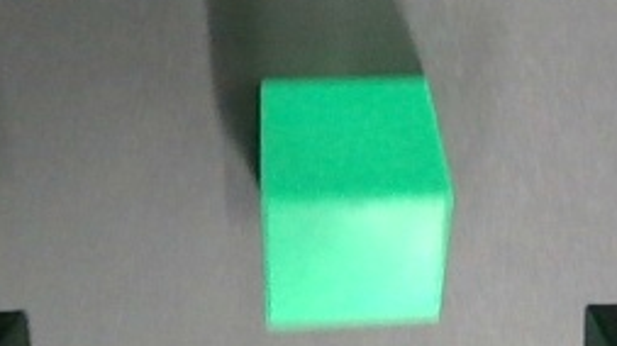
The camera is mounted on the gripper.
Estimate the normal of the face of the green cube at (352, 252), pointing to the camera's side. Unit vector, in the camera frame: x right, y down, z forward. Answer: [0.04, 0.63, -0.77]
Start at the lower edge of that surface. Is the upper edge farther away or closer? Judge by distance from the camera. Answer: Closer
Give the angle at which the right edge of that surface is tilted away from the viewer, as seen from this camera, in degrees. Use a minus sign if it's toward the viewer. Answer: 6
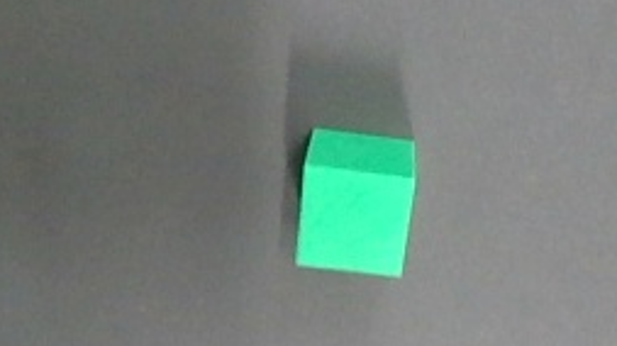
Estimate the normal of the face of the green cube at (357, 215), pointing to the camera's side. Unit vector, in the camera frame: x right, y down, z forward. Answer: [-0.10, 0.35, -0.93]
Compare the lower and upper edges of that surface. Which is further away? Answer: Lower
